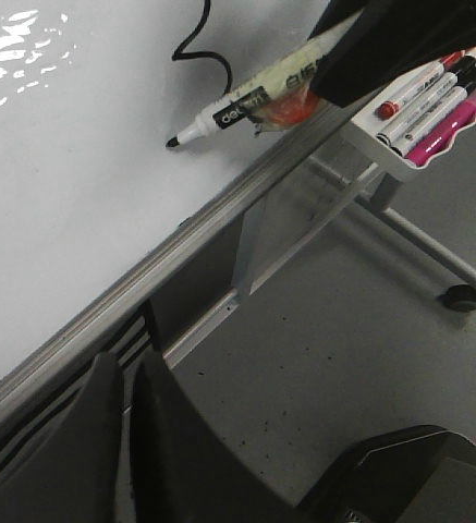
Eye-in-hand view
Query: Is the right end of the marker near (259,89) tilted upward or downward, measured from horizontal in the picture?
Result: Upward.
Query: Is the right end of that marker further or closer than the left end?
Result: Closer.
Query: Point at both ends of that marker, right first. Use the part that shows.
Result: (363,21) and (169,149)
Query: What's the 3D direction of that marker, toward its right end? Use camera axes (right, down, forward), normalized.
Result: (0.81, -0.37, -0.45)
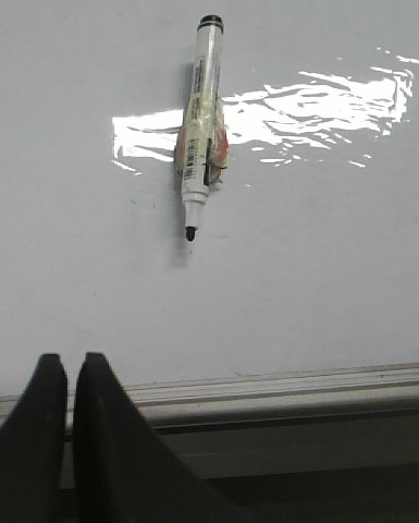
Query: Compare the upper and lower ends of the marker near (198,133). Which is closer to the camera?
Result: The lower end.
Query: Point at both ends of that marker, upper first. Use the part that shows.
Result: (210,15) and (188,241)
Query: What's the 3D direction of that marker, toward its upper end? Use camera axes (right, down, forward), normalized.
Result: (0.08, -0.97, 0.24)
